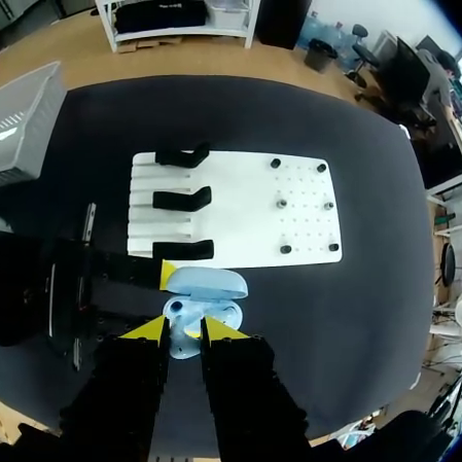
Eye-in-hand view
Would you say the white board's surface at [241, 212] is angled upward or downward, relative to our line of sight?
upward
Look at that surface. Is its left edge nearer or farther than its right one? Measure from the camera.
nearer
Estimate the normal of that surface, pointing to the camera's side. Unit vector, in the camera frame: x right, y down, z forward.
x=0.18, y=-0.18, z=-0.97
